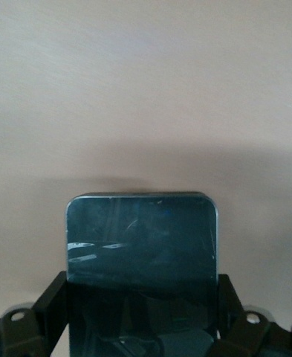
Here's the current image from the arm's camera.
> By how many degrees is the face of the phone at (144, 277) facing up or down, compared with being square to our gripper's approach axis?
Up by 6 deg.
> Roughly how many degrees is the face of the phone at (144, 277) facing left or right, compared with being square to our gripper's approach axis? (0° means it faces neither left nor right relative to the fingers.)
Left by 2 deg.
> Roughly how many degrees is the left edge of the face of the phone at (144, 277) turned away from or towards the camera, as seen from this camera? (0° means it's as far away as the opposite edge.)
Away by 6 deg.
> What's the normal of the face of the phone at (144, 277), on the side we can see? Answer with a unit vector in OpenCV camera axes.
[-0.10, 0.01, -1.00]
